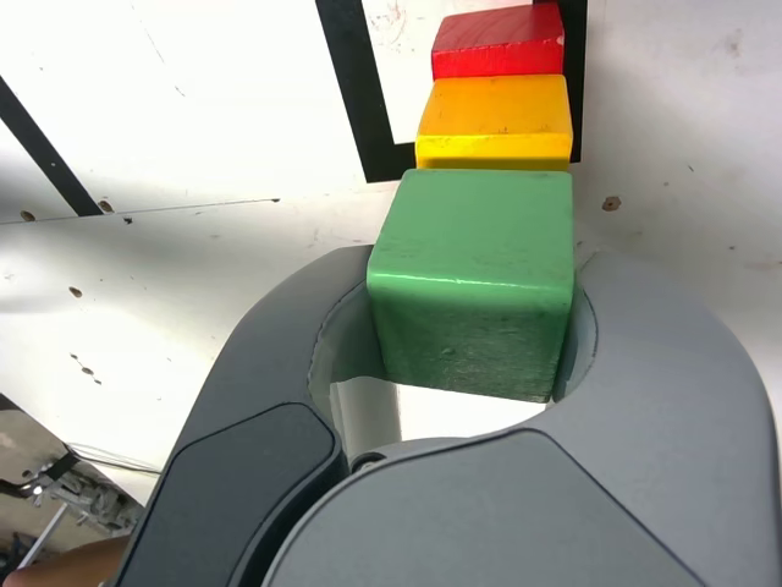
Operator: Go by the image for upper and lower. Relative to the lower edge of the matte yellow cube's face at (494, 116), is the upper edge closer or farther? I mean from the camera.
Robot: Farther.
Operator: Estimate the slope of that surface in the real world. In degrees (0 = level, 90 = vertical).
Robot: 86 degrees.
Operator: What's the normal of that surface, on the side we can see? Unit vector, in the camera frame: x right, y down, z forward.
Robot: (-0.15, -0.68, -0.72)
